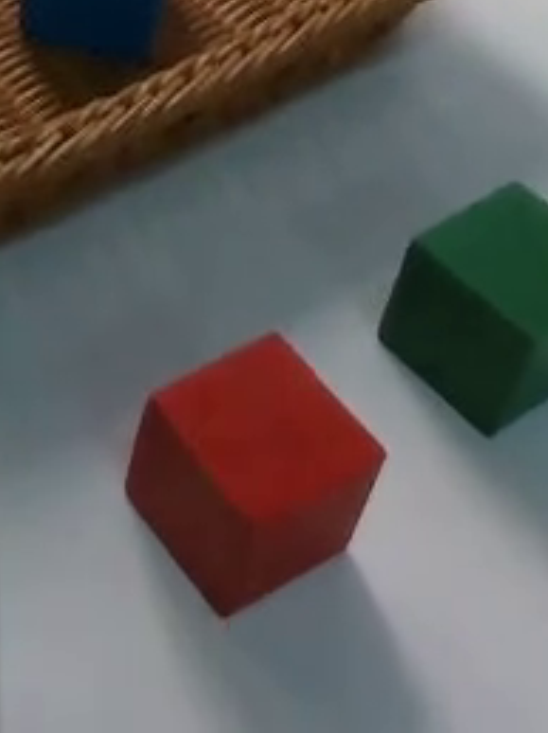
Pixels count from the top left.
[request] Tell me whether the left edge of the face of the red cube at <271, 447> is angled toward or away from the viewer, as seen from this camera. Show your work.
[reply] Normal (right, down, forward): [0.20, -0.59, -0.78]
Result: Toward the viewer
